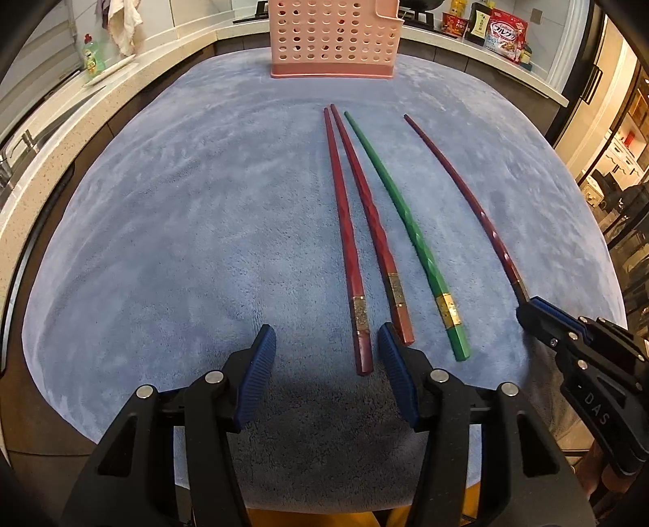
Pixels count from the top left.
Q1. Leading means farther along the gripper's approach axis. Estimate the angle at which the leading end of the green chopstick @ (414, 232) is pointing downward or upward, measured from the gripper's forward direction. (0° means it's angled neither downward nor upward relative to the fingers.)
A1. 47 deg up

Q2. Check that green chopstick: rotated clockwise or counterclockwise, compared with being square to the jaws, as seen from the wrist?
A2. CCW

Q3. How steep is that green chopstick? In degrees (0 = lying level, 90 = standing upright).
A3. 0 deg

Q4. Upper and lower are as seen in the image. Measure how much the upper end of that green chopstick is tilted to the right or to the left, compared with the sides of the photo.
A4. 26 deg left

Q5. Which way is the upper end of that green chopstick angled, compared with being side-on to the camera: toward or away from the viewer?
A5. away

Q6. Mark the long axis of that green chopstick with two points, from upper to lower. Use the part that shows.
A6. (344, 112) and (465, 360)

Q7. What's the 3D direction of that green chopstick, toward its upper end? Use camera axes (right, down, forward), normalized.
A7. (-0.23, -0.86, 0.45)

